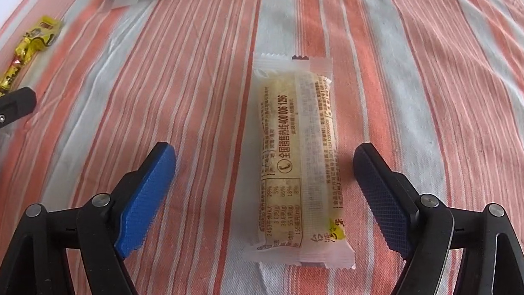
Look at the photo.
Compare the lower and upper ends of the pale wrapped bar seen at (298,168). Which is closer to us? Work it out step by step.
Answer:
Ends: upper (291,59); lower (301,274)
Axis, lower to upper (right, down, forward): [0.00, -0.94, 0.35]
Result: Lower
